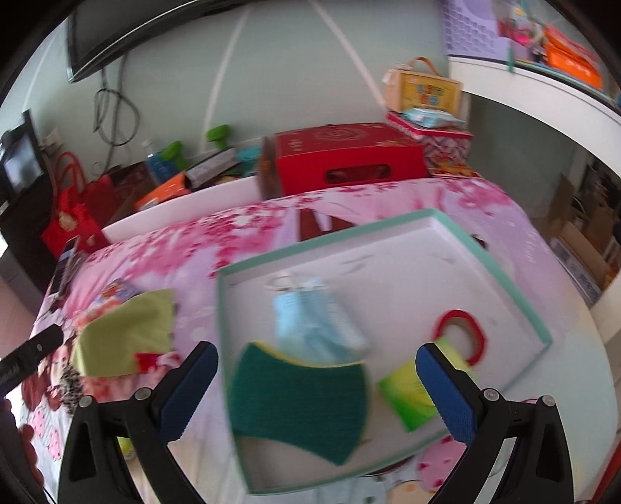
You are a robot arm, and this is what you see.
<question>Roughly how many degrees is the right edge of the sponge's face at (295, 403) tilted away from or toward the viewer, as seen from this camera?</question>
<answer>Toward by 14 deg.</answer>
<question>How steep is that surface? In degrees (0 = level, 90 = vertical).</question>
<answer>20 deg.</answer>
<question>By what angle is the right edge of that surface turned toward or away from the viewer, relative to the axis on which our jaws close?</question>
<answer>Toward by 9 deg.</answer>
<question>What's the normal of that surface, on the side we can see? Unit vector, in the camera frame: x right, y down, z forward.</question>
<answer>(-0.17, -0.45, -0.88)</answer>
